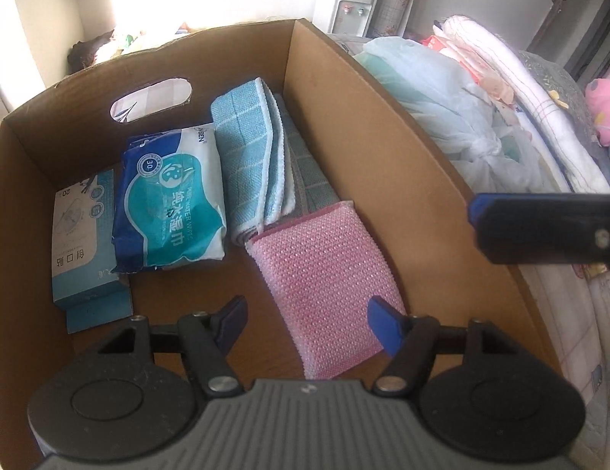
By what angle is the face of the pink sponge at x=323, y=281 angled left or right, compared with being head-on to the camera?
11° right
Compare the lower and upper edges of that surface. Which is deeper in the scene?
Upper
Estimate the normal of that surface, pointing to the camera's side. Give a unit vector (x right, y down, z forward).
(0.13, -0.42, -0.90)
